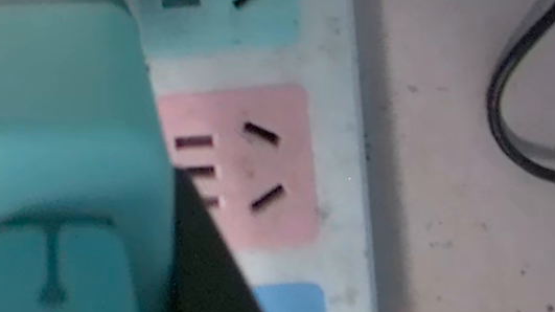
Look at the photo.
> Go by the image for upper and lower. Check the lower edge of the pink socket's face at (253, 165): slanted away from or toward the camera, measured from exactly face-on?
away from the camera
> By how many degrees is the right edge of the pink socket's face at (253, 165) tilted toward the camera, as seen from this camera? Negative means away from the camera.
-18
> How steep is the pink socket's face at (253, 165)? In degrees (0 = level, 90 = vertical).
4 deg
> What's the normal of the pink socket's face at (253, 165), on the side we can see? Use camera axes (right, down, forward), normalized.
x=0.30, y=0.49, z=-0.82
